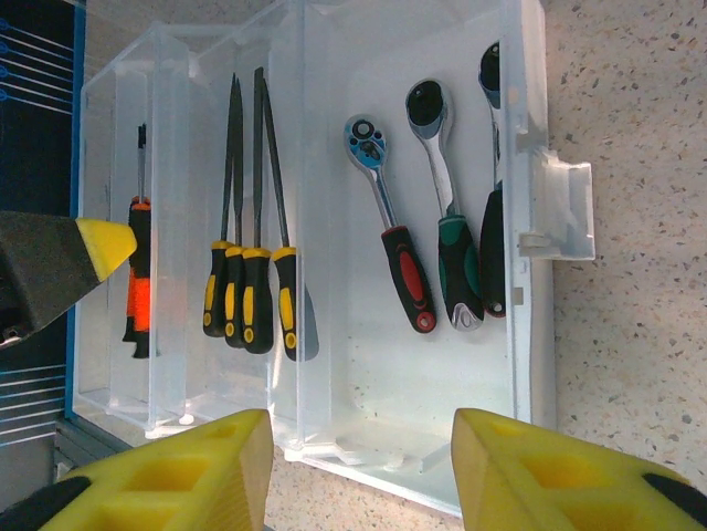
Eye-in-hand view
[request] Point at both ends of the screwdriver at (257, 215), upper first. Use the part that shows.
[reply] (259, 67) and (256, 353)
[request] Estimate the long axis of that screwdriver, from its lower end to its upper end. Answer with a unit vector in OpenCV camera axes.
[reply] [-0.03, -0.99, 0.17]
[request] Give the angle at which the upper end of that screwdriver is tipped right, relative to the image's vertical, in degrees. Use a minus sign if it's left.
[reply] 1
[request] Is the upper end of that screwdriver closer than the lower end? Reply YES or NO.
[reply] NO
